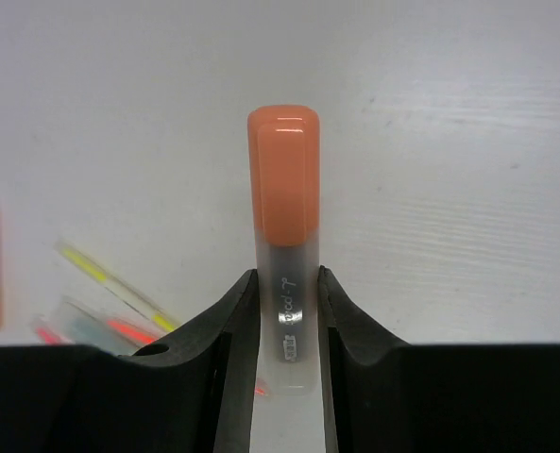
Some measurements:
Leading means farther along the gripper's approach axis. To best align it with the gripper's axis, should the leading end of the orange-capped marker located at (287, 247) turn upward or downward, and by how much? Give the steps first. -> Ends: upper (284, 106); lower (289, 392)
Axis, lower to upper (right, down, forward): (-0.02, -0.93, -0.37)
Fingers: (0.04, -0.76, 0.65)
Result: Turn it 62 deg down.
